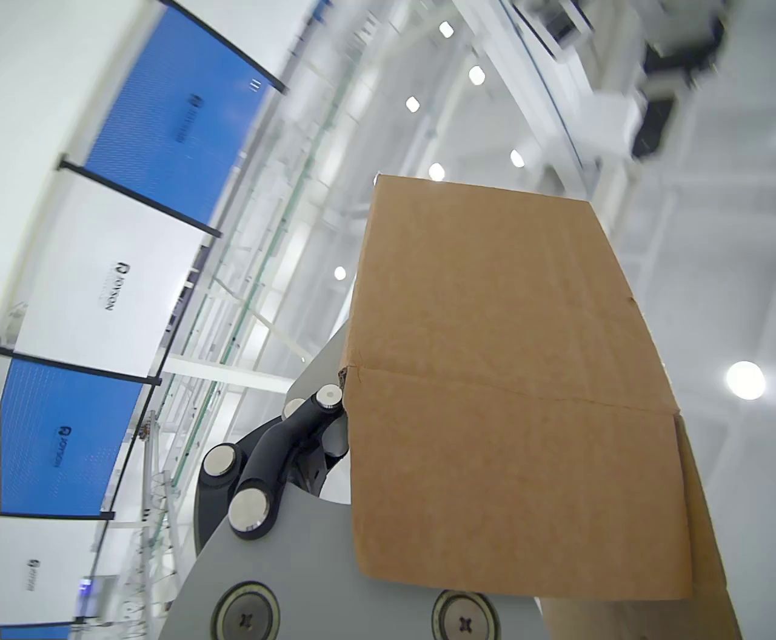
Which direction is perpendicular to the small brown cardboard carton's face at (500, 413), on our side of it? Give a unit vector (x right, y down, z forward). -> [0.05, -0.46, -0.88]
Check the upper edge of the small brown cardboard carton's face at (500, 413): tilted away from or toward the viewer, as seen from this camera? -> Away from the viewer
